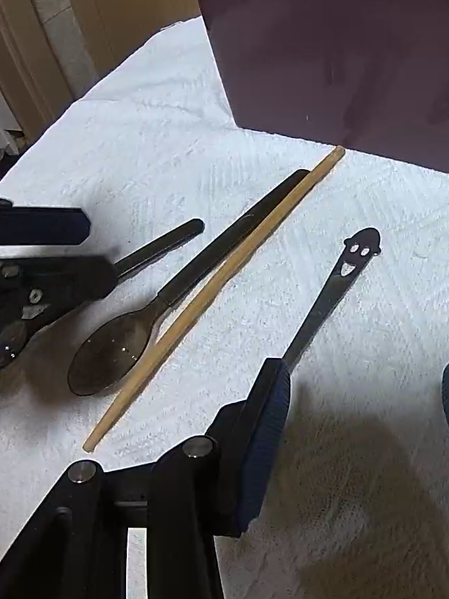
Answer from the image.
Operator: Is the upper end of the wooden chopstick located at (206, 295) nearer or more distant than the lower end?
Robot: More distant
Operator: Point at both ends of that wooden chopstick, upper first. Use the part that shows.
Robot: (343, 148) and (85, 450)
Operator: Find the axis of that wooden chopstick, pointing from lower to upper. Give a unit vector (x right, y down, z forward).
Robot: (0.63, -0.74, 0.23)
